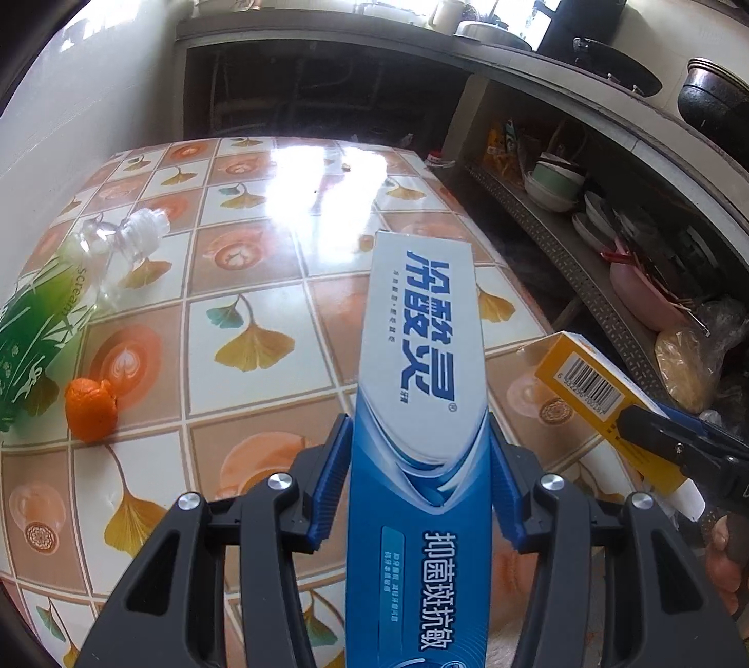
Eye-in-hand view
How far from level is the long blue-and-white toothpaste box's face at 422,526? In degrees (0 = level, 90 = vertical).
7 deg.
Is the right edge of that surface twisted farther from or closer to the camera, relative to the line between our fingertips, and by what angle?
8 deg farther.
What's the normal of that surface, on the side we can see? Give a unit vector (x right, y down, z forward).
(0.06, -0.60, -0.80)
